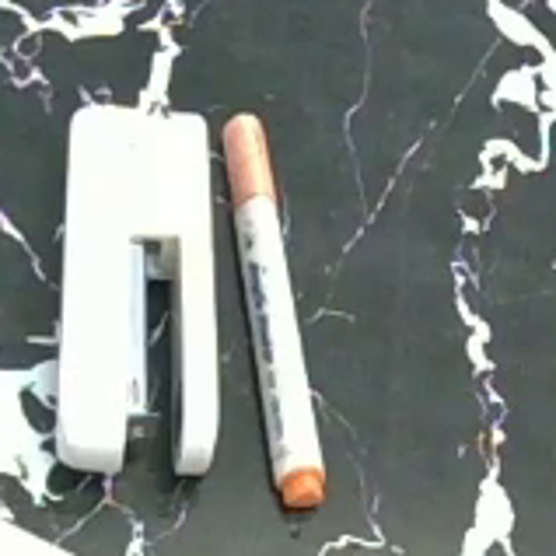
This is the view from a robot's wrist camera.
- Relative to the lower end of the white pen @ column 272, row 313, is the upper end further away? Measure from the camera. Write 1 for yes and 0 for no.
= 1
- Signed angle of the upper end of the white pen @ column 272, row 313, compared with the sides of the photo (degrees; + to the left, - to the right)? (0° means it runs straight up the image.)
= 9
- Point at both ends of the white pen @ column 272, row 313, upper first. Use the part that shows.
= column 239, row 114 and column 304, row 509
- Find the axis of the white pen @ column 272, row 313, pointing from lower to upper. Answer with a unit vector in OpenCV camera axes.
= (-0.14, -0.83, 0.54)
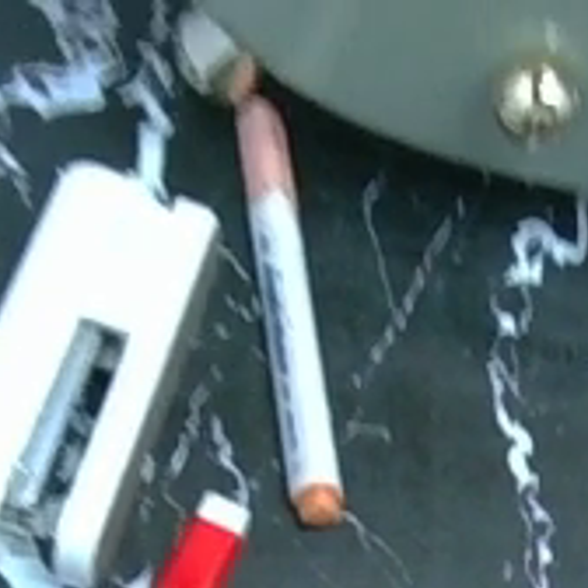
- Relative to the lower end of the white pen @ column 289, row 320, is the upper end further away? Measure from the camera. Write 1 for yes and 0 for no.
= 1
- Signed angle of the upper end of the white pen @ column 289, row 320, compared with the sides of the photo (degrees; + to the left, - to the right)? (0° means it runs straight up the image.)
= 8
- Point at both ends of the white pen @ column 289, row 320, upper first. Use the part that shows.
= column 256, row 95 and column 320, row 525
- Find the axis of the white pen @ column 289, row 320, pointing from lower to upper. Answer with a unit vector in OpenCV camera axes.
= (-0.10, -0.83, 0.56)
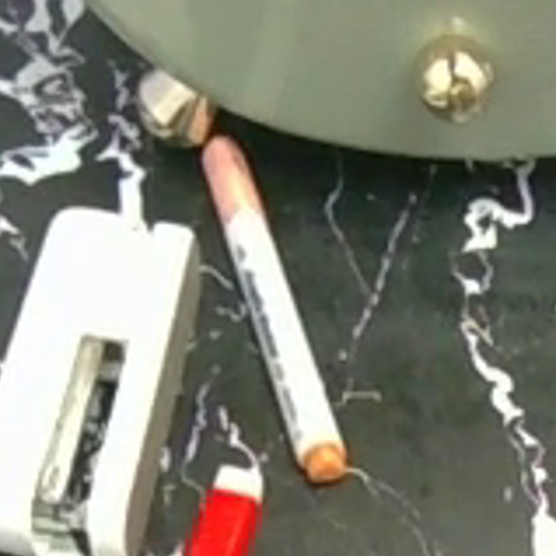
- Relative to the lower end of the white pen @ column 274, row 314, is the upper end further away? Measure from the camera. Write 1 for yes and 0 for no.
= 1
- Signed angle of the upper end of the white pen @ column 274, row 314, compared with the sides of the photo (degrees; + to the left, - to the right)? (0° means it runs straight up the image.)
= 18
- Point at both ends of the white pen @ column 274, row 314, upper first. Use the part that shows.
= column 215, row 134 and column 330, row 482
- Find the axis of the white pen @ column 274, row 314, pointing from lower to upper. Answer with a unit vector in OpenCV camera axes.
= (-0.22, -0.74, 0.64)
